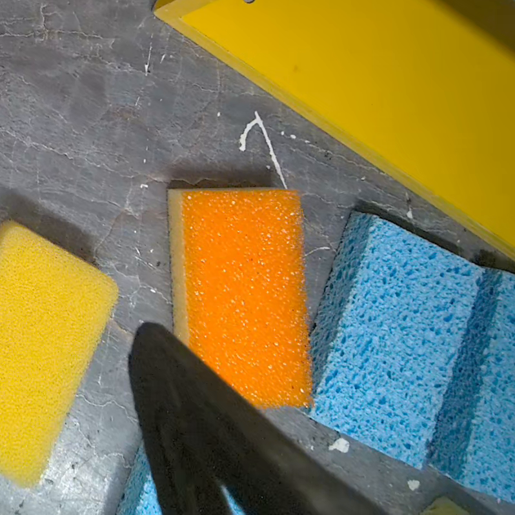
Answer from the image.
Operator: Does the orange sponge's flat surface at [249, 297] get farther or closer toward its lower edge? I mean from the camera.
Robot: Farther.
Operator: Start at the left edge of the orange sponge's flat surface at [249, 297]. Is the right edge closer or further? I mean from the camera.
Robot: Further.
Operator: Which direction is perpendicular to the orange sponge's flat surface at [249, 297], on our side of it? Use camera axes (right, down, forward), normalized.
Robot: [0.60, 0.19, -0.78]
